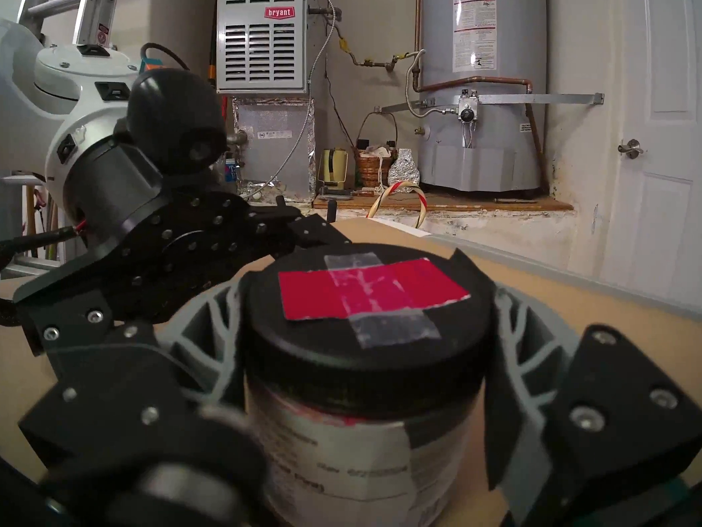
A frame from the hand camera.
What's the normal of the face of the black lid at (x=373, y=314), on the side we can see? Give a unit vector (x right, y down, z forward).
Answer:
[0.04, -0.82, -0.57]
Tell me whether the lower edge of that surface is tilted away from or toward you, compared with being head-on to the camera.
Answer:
Toward
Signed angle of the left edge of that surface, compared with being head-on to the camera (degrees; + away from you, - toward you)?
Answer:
-6
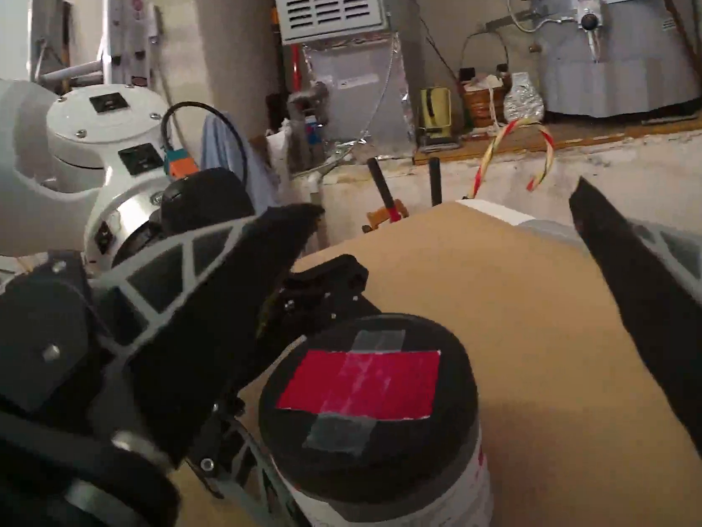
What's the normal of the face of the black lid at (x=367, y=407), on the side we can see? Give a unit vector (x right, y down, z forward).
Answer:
[-0.22, -0.83, -0.51]
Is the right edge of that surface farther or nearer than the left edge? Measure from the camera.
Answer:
Nearer
